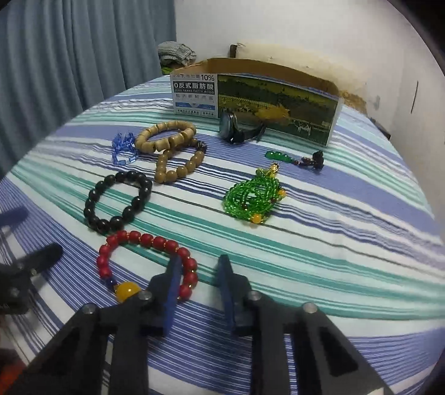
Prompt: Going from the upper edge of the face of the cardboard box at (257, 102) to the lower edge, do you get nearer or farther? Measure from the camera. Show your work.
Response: Normal (right, down, forward): [-0.34, 0.68, -0.65]
Result: farther

